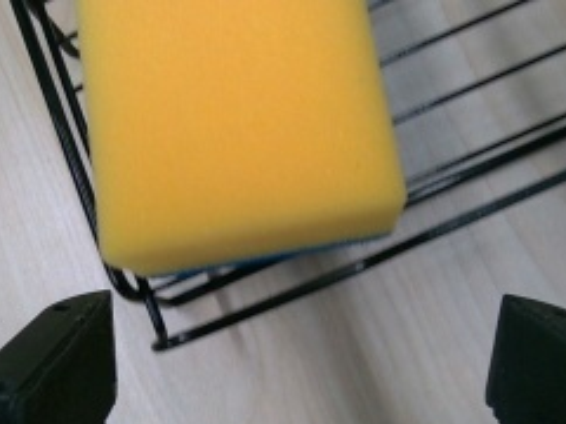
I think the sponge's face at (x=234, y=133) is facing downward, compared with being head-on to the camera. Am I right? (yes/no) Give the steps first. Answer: Normal (right, down, forward): [0.07, -0.23, -0.97]
Result: no
